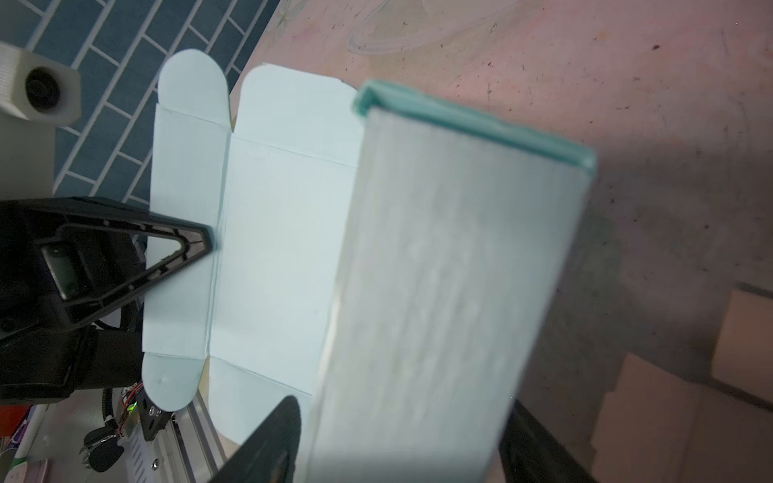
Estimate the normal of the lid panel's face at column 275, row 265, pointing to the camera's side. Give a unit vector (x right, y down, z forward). (-0.21, 0.12, -0.97)
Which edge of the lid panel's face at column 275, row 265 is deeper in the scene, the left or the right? left
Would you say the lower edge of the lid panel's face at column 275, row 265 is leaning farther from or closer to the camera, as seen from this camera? farther
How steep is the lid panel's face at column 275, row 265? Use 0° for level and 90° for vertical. 34 deg
